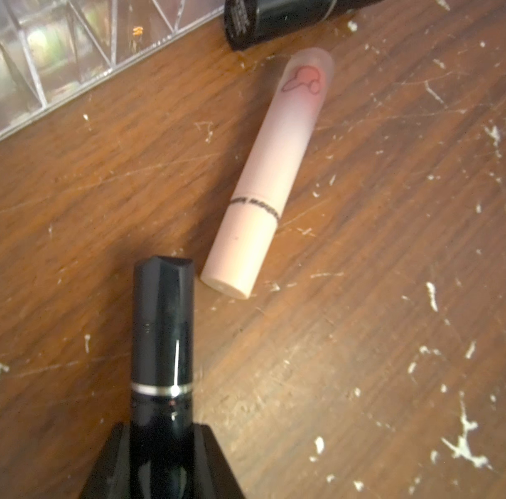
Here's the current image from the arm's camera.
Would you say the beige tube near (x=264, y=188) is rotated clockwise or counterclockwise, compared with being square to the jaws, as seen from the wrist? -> CW
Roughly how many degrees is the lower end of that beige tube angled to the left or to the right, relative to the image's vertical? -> left by 22 degrees
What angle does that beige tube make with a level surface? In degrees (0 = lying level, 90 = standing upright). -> 1 degree
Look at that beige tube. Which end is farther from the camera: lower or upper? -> upper
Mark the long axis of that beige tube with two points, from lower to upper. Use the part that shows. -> (x=222, y=292) and (x=320, y=48)
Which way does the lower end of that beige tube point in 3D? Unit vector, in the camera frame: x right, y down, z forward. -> x=-0.34, y=0.88, z=-0.32
